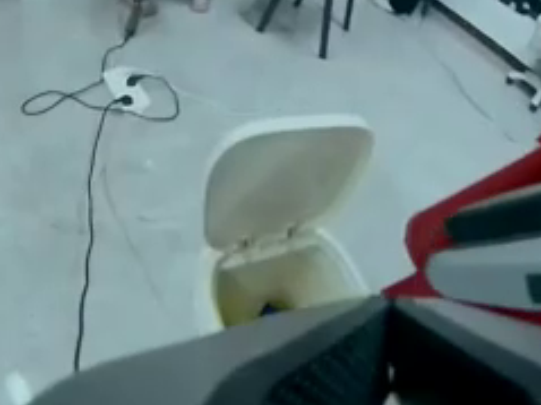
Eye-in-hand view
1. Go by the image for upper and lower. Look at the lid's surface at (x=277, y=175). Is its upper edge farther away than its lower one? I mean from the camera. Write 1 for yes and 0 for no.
0
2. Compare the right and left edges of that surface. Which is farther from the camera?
the right edge
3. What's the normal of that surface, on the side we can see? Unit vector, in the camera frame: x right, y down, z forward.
(0.32, 0.84, -0.43)
